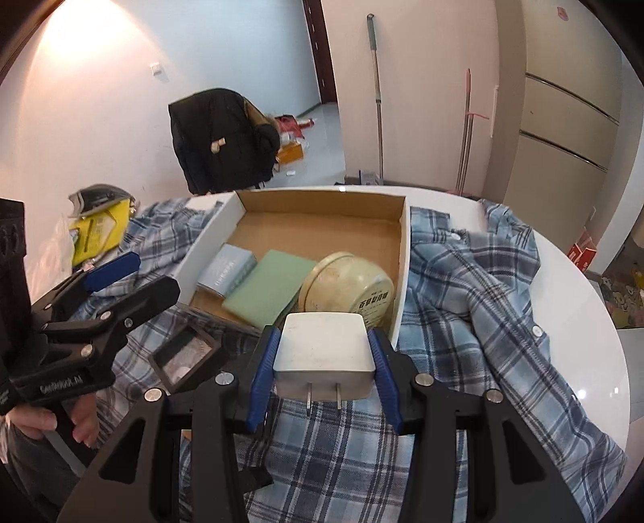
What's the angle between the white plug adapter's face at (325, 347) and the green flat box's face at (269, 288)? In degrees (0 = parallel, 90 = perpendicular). 21 deg
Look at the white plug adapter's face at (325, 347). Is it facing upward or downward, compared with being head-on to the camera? up
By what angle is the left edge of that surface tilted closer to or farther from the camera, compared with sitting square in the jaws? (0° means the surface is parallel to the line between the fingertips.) farther by 1 deg
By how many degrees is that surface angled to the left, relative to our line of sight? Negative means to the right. 0
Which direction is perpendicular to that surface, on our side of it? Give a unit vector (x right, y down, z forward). x=-0.01, y=-0.91, z=-0.42
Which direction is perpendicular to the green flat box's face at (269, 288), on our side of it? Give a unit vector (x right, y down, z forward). x=-0.15, y=-0.70, z=-0.70
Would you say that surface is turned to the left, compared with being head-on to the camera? yes
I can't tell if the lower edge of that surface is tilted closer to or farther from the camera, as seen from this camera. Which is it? closer
